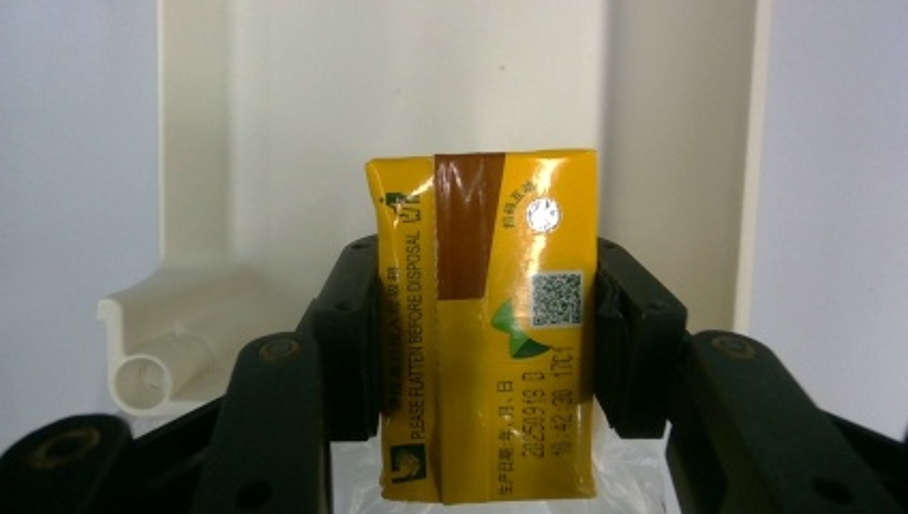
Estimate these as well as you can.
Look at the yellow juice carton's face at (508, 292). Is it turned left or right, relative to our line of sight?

Right.

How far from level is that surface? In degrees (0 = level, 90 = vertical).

9 degrees.

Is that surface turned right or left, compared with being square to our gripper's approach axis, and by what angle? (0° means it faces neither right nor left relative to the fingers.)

9 degrees right.

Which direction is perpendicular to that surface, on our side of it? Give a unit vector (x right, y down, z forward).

[0.17, 0.04, -0.99]

